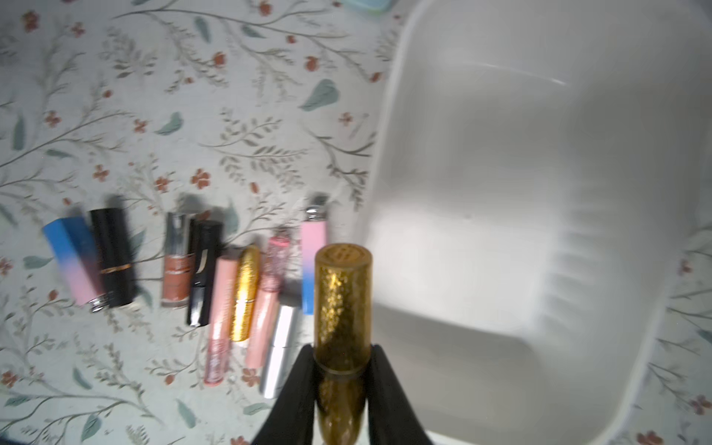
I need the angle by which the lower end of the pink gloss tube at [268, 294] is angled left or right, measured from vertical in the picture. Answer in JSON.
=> {"direction": "left", "degrees": 11}
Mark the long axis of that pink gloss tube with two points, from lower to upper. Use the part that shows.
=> [254, 368] and [281, 230]
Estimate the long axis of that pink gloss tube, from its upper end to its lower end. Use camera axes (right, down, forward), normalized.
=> x=-0.21, y=0.98, z=0.04
